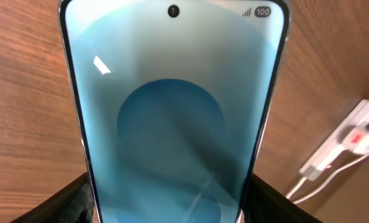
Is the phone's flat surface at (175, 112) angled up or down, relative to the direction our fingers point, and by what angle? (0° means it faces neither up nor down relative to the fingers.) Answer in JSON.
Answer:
{"direction": "up", "degrees": 3}
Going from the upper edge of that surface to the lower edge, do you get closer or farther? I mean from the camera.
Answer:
farther
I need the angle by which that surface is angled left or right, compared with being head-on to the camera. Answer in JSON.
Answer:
{"direction": "none", "degrees": 0}
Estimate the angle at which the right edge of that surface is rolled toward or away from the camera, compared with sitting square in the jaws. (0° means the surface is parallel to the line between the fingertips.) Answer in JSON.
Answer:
{"direction": "toward", "degrees": 1}
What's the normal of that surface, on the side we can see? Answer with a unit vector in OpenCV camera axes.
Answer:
(0.05, 0.39, -0.92)
